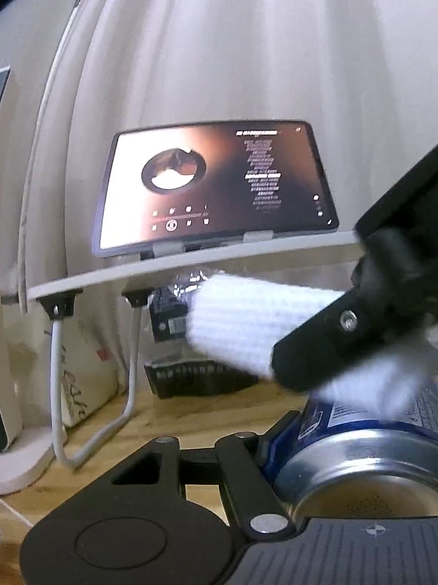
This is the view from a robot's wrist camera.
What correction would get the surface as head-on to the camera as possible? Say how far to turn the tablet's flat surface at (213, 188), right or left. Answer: 0 degrees
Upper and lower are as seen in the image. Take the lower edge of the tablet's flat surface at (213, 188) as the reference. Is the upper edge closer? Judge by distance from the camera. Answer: No
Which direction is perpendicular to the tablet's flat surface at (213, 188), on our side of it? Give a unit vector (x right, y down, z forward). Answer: x=-0.02, y=-0.44, z=-0.90
